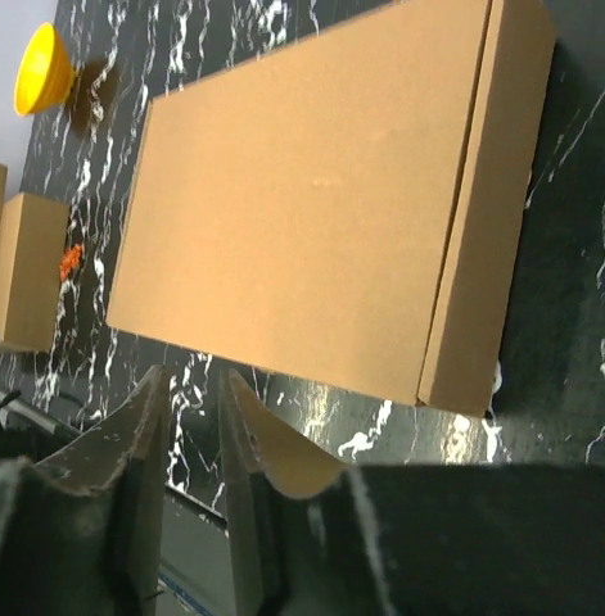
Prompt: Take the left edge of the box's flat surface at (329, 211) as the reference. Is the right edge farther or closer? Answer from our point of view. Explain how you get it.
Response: Normal (right, down, forward): [-0.62, -0.16, -0.77]
Result: Closer.

